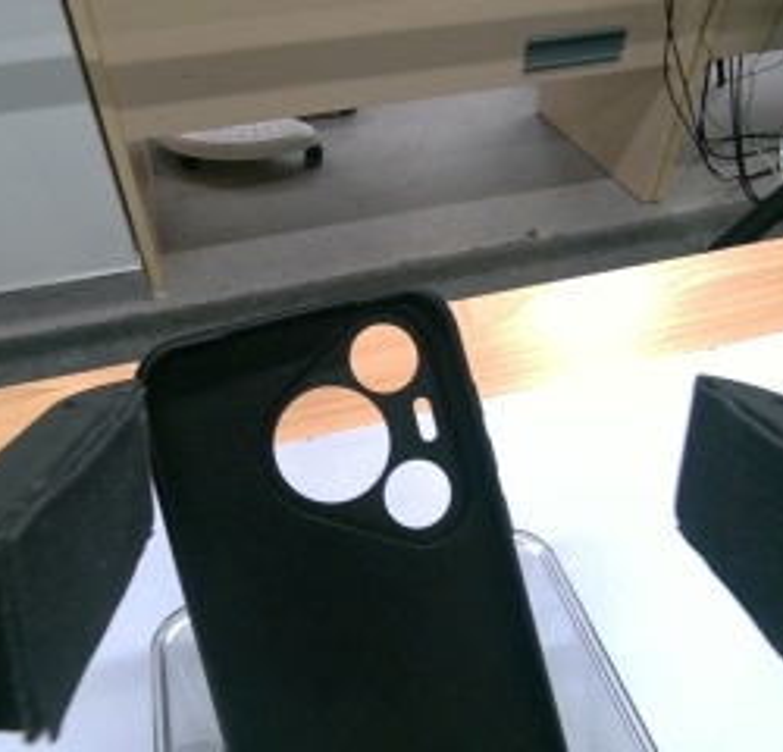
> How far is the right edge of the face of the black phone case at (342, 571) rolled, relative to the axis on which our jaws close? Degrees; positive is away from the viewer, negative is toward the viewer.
8
